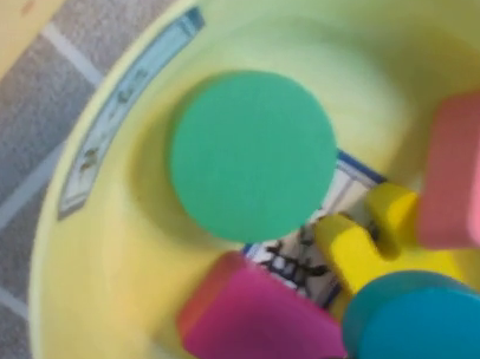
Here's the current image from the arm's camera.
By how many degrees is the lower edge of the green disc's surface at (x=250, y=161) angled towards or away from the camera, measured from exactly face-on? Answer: Away from the camera by 8°
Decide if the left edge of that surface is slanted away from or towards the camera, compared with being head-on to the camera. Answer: Towards the camera
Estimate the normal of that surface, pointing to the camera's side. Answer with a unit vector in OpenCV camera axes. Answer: x=0.15, y=0.17, z=-0.97
